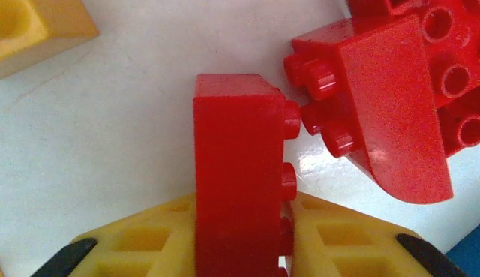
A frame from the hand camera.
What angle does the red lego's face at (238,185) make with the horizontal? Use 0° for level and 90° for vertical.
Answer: 3 degrees
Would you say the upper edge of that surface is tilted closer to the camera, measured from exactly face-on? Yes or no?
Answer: yes
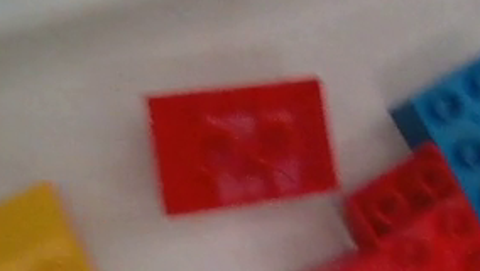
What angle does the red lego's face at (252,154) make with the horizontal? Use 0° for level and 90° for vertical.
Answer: 2 degrees
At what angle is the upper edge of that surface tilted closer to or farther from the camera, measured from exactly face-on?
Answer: 6 degrees farther
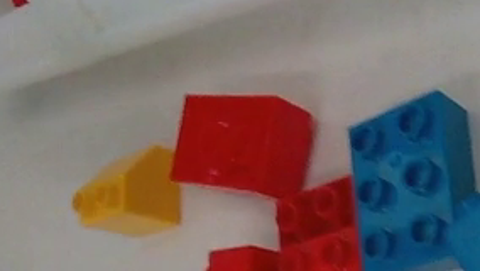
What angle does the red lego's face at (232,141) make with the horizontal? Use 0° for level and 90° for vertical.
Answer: 6 degrees
